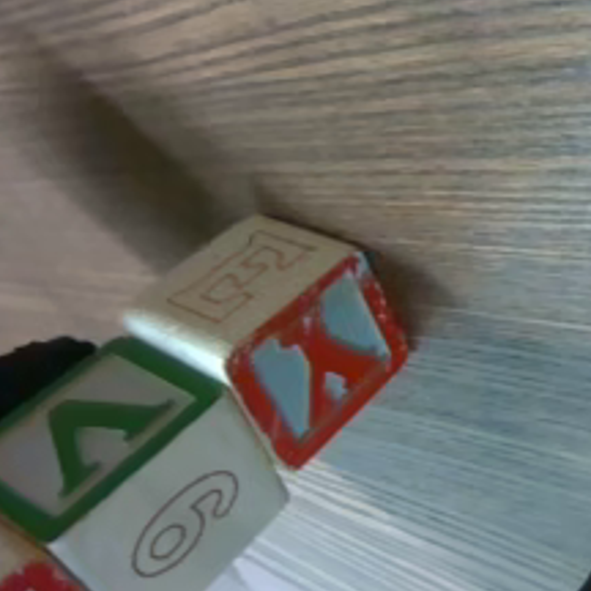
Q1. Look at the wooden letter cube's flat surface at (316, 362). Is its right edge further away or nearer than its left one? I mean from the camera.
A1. further away

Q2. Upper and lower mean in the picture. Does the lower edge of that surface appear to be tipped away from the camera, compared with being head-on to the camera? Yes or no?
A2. yes

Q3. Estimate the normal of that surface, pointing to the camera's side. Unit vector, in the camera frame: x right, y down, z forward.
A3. x=0.59, y=0.26, z=-0.77

